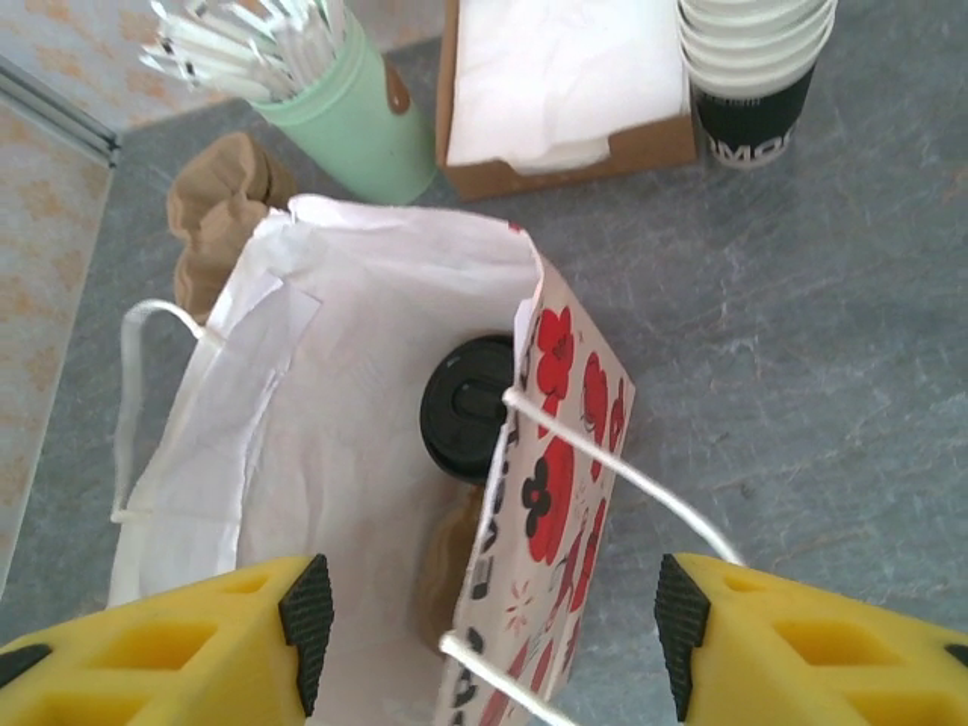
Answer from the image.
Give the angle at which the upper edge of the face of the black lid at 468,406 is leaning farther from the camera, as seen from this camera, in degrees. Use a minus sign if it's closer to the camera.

18

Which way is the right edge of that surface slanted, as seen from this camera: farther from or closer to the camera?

Closer

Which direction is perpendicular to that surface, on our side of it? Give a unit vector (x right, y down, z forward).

(-0.43, -0.34, -0.84)

